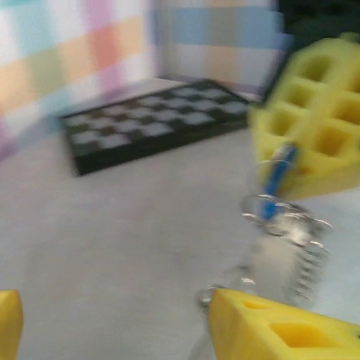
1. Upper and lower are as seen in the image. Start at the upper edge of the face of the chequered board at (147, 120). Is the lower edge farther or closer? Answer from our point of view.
Closer.
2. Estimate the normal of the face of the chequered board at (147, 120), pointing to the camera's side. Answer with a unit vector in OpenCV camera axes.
[-0.02, -0.79, -0.61]
